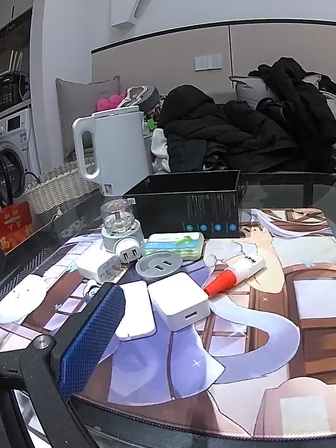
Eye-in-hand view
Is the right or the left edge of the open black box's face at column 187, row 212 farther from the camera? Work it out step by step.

Normal (right, down, forward): [-0.28, 0.42, -0.86]
Result: Left.

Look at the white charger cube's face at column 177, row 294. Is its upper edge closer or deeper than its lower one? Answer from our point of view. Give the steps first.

Normal (right, down, forward): [-0.16, -0.90, -0.40]
Result: Deeper.

